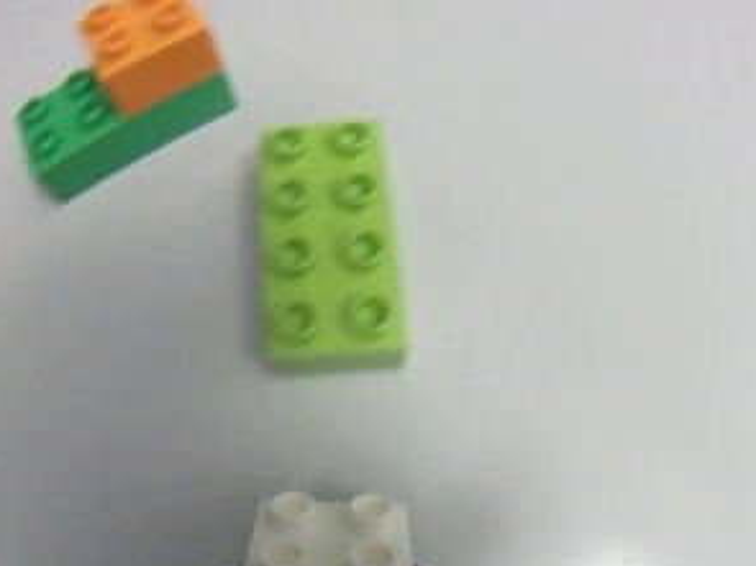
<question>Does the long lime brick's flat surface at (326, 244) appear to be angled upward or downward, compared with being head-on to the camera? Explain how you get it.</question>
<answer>Normal (right, down, forward): [-0.03, -0.36, -0.93]
Result: Up.</answer>
